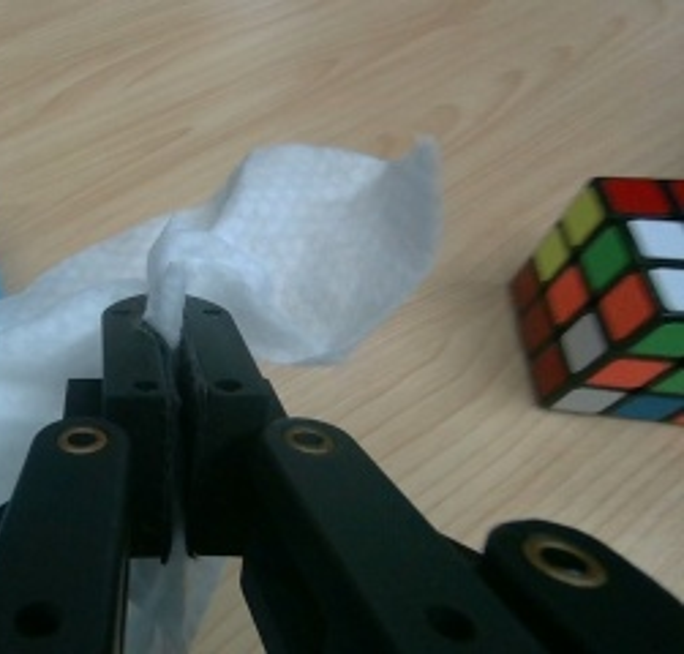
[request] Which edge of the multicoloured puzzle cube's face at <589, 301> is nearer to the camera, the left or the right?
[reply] right
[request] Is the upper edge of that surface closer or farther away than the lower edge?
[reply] farther away
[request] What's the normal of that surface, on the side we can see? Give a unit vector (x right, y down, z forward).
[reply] x=-0.95, y=-0.08, z=-0.29
